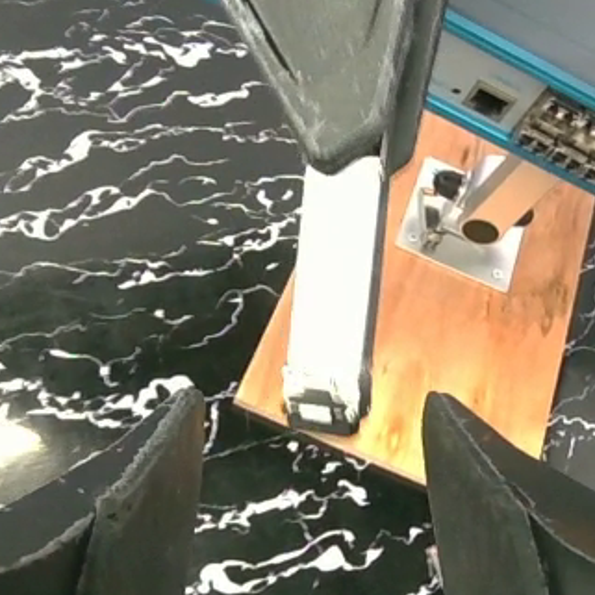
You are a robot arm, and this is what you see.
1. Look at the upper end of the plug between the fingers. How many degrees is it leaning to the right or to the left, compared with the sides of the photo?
To the right by 7°.
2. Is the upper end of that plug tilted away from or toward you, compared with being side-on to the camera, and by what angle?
Away from me by 2°.
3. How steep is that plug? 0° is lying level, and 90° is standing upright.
27°.
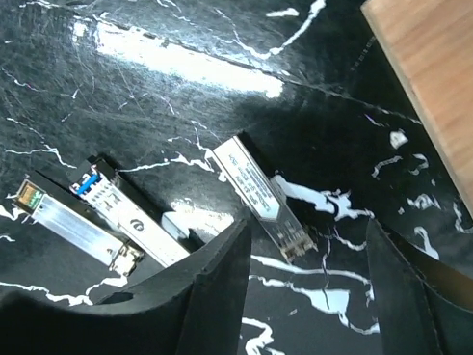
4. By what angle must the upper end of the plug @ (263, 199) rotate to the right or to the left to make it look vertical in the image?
Turn it to the right by 36°.
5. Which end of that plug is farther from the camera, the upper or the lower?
The lower end.
